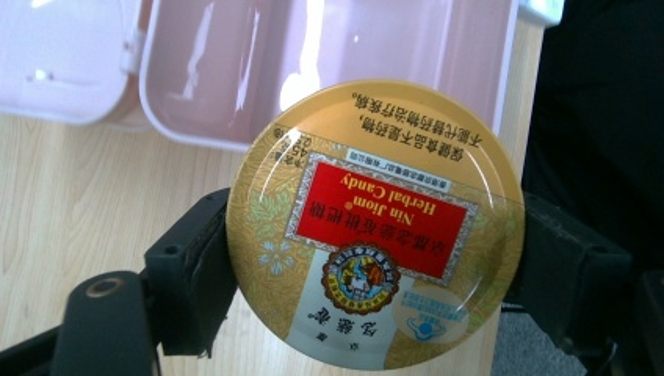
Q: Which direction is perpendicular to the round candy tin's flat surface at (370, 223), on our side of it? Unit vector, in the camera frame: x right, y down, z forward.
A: (-0.02, 0.14, -0.99)
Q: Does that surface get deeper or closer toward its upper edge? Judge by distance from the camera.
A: Closer.
